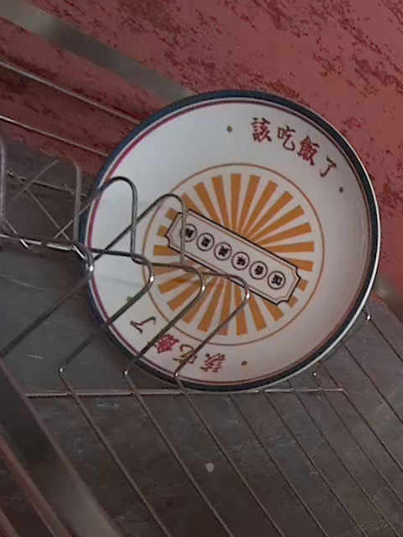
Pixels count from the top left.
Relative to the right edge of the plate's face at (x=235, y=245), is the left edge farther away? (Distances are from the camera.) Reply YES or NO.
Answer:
YES
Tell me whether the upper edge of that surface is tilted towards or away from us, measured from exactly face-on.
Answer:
away
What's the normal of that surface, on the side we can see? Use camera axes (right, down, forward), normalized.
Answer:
x=-0.49, y=-0.34, z=-0.80
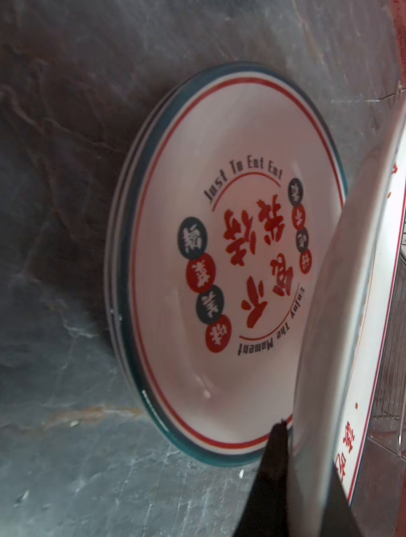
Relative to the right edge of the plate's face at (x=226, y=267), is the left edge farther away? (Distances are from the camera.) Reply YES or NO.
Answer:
NO
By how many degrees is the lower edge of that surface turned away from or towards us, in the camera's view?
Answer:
away by 6°
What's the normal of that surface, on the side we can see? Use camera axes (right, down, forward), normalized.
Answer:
x=0.66, y=0.07, z=-0.75
